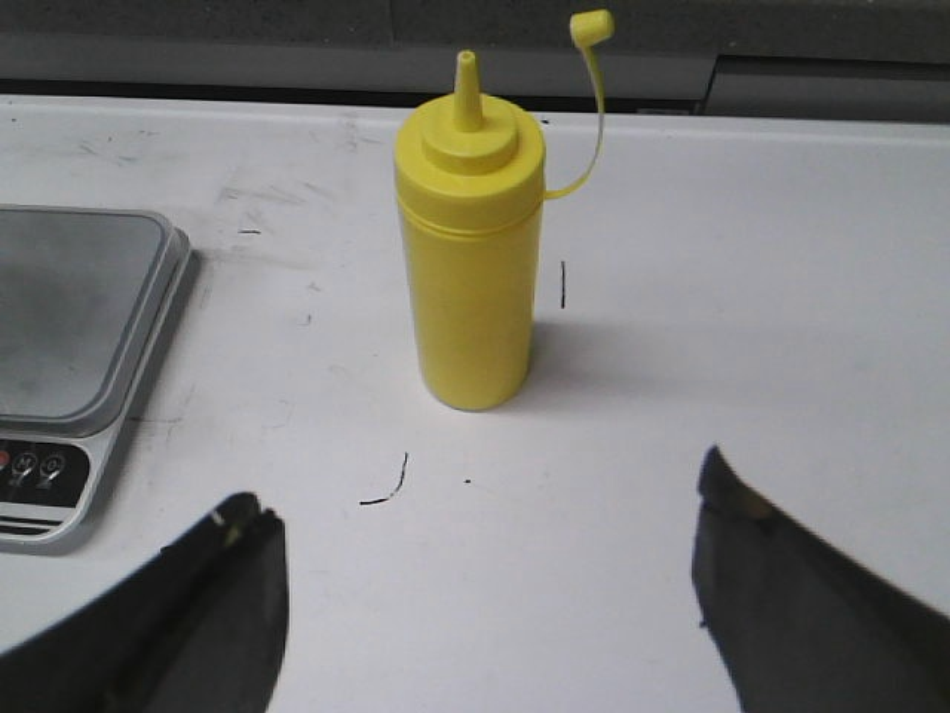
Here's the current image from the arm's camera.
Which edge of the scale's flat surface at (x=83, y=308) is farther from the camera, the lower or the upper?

upper

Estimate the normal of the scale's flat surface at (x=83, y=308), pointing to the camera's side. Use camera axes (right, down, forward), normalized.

(0.03, -0.50, -0.86)

